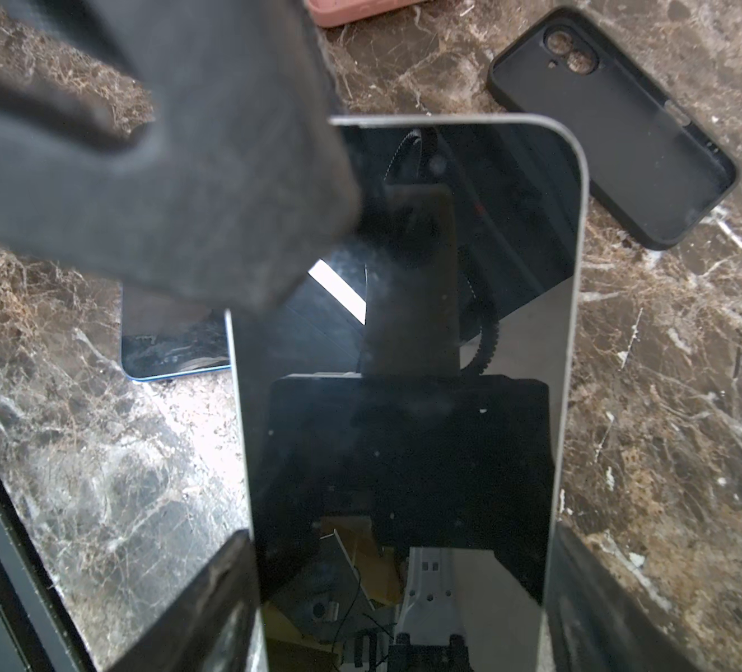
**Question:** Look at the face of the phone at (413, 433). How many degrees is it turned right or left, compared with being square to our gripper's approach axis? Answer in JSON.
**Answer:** {"direction": "left", "degrees": 1}

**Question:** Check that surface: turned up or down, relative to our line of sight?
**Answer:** down

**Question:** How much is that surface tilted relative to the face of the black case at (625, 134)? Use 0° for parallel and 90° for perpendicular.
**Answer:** 23 degrees

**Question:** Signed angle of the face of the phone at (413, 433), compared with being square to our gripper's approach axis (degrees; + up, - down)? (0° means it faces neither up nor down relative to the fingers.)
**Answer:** 16

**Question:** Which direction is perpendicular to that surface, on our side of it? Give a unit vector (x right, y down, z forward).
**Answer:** (-0.09, 0.20, -0.98)

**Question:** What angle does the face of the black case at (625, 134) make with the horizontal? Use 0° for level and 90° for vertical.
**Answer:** 1 degree

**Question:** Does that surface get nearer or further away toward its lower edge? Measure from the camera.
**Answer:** nearer

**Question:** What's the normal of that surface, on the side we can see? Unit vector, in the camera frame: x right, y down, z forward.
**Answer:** (-0.09, -0.20, -0.97)

